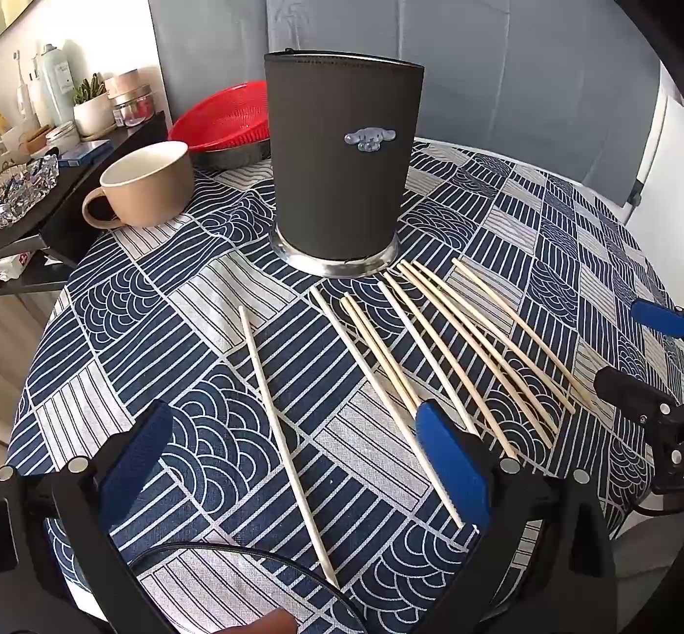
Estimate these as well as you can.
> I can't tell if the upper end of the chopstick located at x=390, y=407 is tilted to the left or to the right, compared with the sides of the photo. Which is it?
left
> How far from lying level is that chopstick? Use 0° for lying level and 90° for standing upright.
2°
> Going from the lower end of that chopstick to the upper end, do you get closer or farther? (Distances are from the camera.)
farther
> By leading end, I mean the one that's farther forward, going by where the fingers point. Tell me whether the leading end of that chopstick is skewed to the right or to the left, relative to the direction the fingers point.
left
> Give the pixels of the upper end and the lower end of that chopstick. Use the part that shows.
x=311, y=287 and x=462, y=527
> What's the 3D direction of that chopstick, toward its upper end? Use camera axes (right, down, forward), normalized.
(-0.51, -0.74, 0.44)
